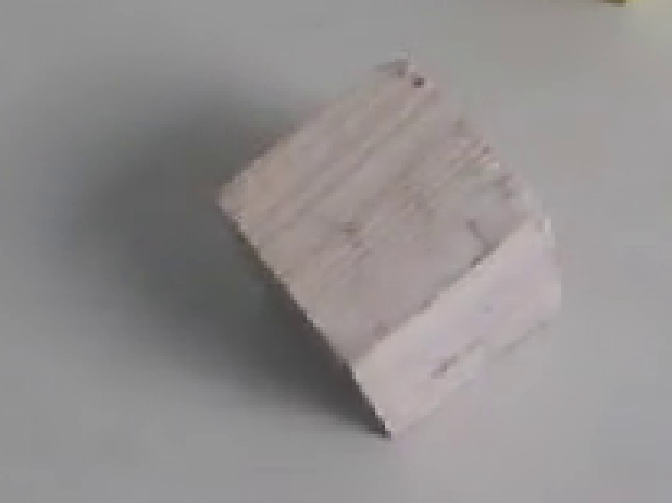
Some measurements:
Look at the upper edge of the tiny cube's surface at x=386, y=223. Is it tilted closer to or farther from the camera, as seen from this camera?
farther

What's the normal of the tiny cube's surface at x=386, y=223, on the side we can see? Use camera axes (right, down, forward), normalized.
[-0.21, -0.41, -0.89]

